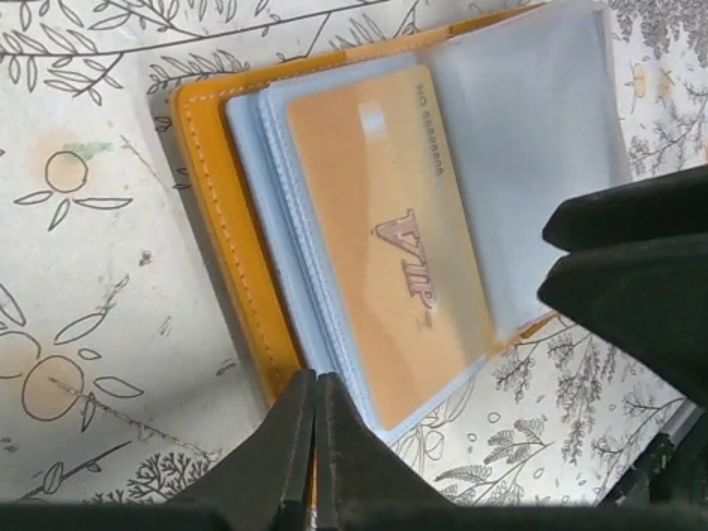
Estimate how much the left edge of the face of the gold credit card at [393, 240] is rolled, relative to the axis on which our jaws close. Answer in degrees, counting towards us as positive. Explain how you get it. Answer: Normal (right, down, forward): x=0.71, y=-0.03, z=-0.71
Line between the fingertips: x=1.00, y=0.00, z=0.04
Result: 42
